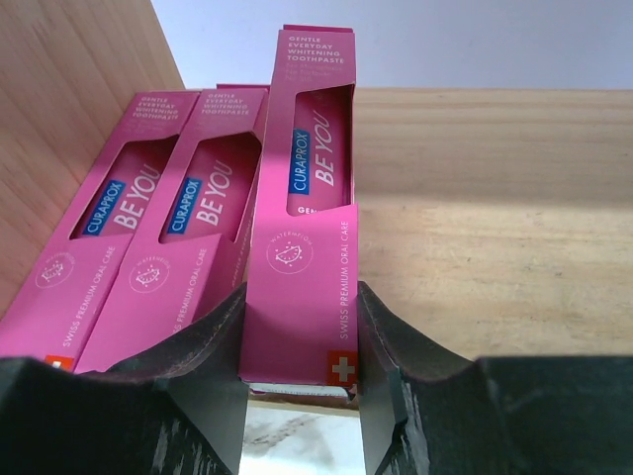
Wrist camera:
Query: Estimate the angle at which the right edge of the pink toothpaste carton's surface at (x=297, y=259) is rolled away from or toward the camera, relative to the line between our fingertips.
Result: away from the camera by 1 degree
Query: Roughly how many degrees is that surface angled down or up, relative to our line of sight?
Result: up by 24 degrees
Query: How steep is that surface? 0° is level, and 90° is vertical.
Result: 9 degrees
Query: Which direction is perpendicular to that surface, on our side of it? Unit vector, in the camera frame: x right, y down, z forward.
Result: x=0.01, y=-0.46, z=-0.89
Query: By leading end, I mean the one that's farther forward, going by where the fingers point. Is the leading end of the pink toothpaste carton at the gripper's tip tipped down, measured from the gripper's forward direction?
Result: no
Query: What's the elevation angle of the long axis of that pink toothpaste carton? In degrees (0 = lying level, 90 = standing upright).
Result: 5 degrees
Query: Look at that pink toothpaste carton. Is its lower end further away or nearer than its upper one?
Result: nearer
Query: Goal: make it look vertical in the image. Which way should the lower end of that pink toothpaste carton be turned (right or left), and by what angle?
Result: turn it right by 3 degrees
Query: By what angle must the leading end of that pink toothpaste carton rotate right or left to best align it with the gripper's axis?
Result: turn it left by 2 degrees
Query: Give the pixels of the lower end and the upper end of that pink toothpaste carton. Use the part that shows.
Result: (x=296, y=393) and (x=312, y=26)
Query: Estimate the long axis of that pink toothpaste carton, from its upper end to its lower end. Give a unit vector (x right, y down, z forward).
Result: x=-0.02, y=0.87, z=-0.48
